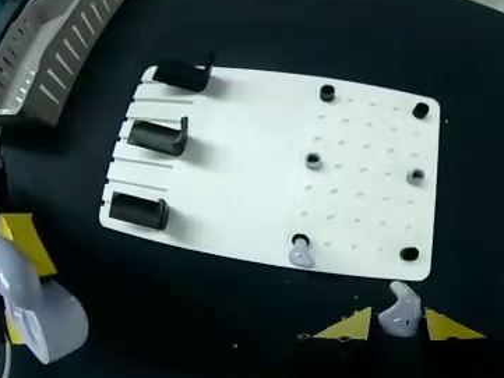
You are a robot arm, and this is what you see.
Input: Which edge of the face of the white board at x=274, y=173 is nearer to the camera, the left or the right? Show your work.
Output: Normal (right, down, forward): x=-0.24, y=-0.22, z=-0.95
Result: the right edge
